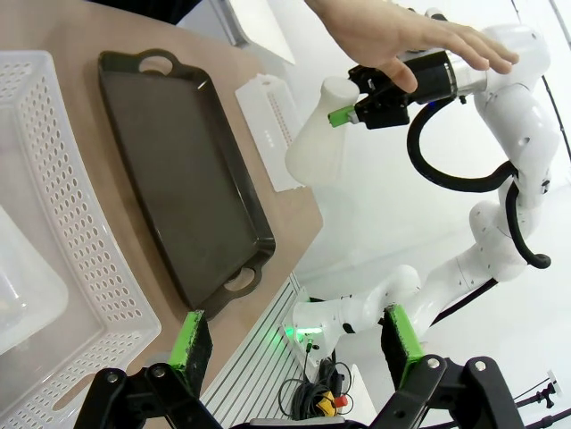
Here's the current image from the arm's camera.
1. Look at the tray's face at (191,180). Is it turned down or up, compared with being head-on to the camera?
up
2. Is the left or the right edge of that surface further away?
the right edge
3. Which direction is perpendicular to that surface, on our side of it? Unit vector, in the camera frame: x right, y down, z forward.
[0.87, -0.28, -0.39]
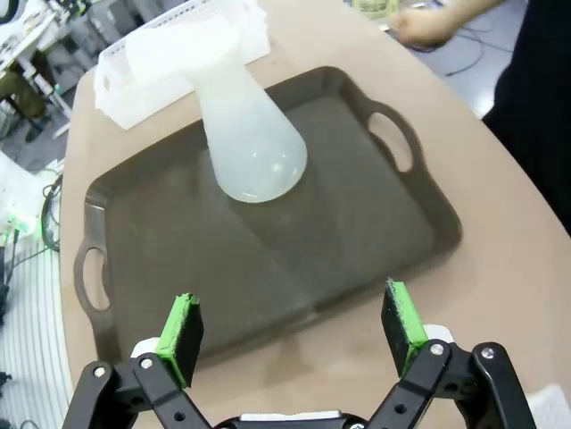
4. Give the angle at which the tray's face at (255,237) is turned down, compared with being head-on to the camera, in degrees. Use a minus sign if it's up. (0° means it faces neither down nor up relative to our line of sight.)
-23
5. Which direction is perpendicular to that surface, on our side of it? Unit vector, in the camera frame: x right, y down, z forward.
[-0.23, -0.43, -0.87]
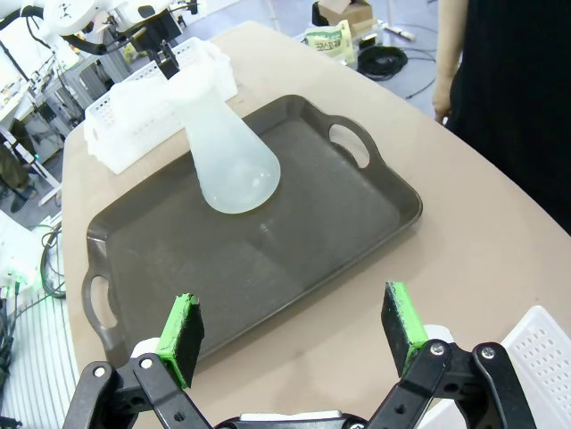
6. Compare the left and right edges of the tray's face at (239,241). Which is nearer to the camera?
the right edge
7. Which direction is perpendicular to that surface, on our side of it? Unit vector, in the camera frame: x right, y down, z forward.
[-0.25, -0.54, -0.81]
